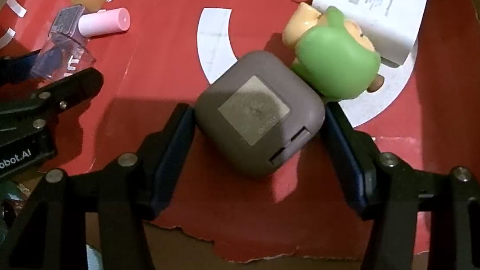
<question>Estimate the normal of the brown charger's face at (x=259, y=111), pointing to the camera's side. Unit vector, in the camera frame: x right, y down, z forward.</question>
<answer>(-0.16, -0.31, -0.94)</answer>
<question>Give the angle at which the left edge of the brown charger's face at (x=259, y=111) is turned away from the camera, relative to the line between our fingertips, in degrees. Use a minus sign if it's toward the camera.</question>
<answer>6</answer>
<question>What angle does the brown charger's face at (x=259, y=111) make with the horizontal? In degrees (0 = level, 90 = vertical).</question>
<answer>5 degrees.</answer>
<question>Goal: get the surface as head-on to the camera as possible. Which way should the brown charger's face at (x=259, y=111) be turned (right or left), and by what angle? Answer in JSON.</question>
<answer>{"turn": "right", "degrees": 6}</answer>
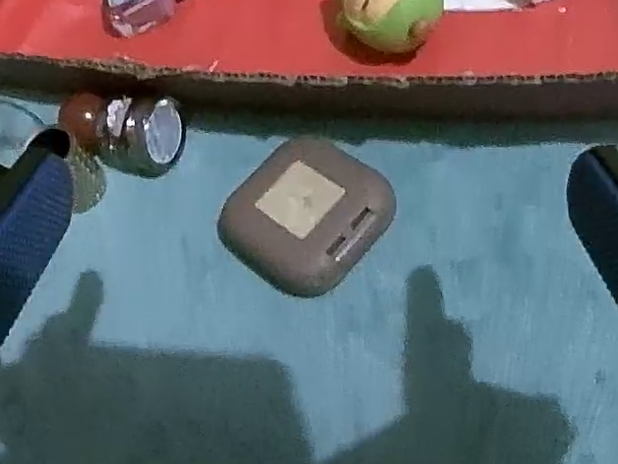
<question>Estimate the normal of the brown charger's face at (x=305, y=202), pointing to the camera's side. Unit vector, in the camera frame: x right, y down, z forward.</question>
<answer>(-0.23, -0.42, -0.88)</answer>
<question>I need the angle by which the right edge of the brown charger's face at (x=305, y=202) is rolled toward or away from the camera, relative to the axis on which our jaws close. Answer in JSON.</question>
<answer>{"direction": "toward", "degrees": 13}</answer>
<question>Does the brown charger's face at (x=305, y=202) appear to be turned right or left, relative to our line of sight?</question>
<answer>Left.</answer>
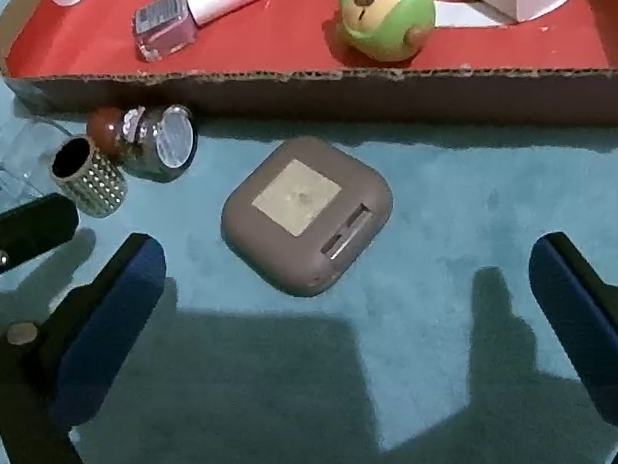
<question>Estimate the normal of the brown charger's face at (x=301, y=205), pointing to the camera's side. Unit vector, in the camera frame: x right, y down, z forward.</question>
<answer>(-0.27, -0.44, -0.86)</answer>
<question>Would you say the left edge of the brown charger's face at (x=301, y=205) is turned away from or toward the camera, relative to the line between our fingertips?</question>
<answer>Away.</answer>
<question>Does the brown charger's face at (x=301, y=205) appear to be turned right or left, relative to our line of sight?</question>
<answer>Left.</answer>
